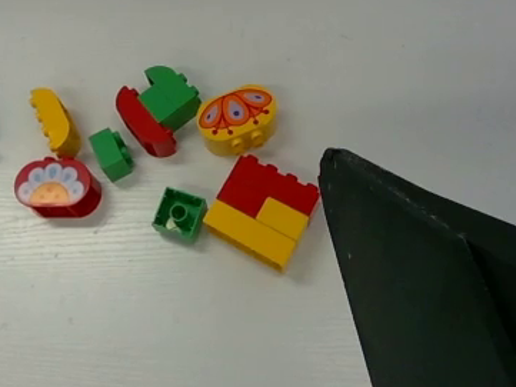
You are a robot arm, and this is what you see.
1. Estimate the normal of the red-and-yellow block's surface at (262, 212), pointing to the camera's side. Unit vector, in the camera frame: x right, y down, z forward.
x=-0.04, y=-0.32, z=-0.95
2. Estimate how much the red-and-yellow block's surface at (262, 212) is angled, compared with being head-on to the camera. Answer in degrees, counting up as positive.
17
